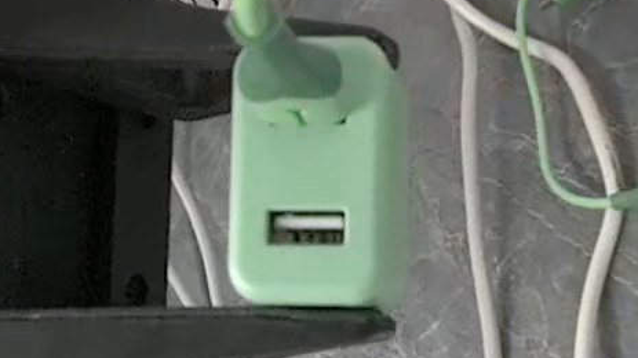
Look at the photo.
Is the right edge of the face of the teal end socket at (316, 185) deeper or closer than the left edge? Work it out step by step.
Normal (right, down, forward): [-0.18, -0.06, -0.98]
Result: Closer.
